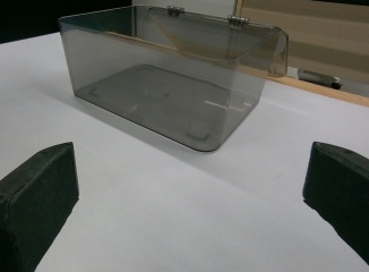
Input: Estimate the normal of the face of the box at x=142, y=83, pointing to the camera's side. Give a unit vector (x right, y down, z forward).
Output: (-0.51, 0.49, -0.71)
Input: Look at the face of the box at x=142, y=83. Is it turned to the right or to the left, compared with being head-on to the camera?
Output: Left
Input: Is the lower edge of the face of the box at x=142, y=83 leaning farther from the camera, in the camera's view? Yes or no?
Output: Yes
